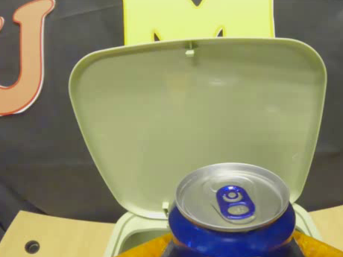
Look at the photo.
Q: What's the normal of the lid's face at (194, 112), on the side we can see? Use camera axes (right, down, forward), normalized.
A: x=-0.09, y=0.53, z=-0.85
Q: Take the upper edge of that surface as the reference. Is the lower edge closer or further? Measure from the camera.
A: Further.
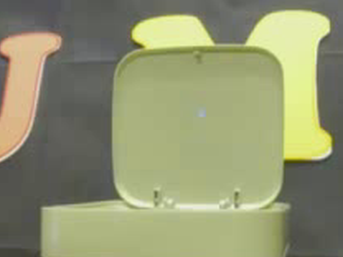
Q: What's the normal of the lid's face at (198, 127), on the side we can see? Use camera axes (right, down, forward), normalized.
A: x=-0.21, y=-0.02, z=-0.98
